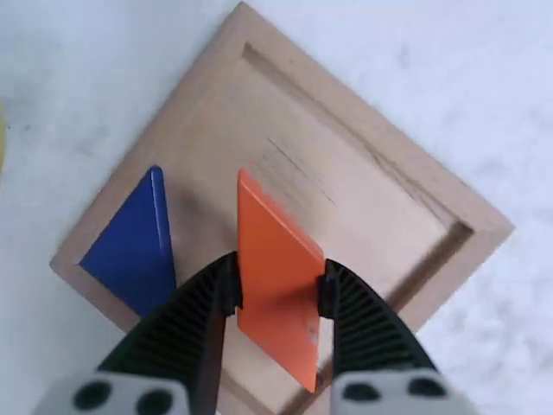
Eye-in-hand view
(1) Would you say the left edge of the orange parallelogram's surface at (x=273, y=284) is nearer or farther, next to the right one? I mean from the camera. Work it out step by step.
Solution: Normal (right, down, forward): x=-0.11, y=0.39, z=-0.92
Result: farther
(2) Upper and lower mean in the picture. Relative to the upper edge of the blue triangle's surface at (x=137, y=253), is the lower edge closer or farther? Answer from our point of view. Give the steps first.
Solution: Normal (right, down, forward): x=-0.10, y=0.17, z=-0.98
Result: farther
